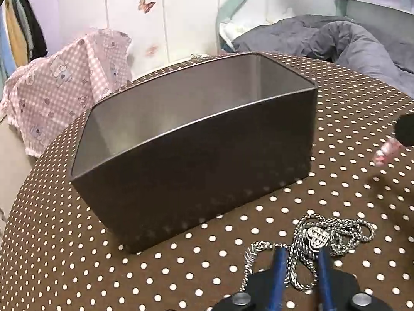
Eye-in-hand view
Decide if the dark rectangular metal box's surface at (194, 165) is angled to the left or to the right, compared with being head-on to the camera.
To the right
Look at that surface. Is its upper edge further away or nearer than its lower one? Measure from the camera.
Nearer
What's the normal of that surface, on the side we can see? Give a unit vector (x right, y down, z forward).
(0.28, 0.54, -0.79)
